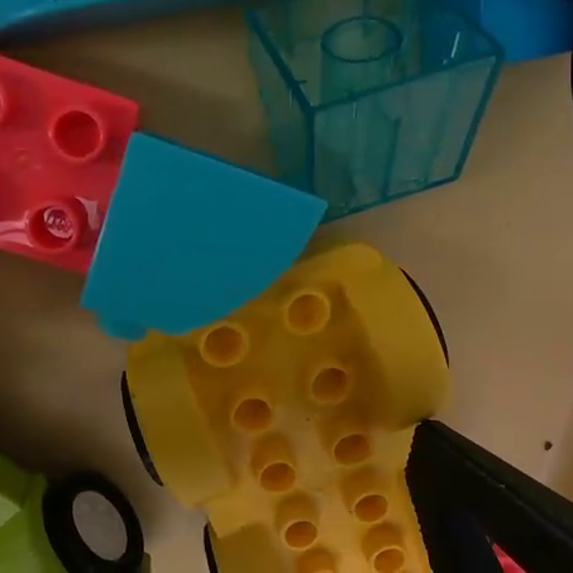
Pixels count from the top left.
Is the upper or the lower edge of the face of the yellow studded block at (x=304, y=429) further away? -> The lower edge.
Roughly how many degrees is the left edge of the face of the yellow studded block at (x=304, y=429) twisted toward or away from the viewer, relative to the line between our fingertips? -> 4° toward the viewer.
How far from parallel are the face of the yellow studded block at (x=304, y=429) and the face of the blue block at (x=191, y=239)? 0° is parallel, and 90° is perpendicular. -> 4°.
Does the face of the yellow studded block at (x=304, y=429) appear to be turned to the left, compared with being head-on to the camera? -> No.
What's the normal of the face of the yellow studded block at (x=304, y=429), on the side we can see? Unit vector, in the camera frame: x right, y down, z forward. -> x=0.23, y=0.29, z=-0.93
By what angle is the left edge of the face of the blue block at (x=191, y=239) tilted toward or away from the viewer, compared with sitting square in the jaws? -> 2° toward the viewer.
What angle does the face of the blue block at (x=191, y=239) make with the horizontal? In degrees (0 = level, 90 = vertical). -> 4°.
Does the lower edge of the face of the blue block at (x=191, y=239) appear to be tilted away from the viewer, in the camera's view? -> Yes.
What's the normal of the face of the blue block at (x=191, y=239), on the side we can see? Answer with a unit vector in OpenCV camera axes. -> x=0.20, y=0.35, z=-0.91
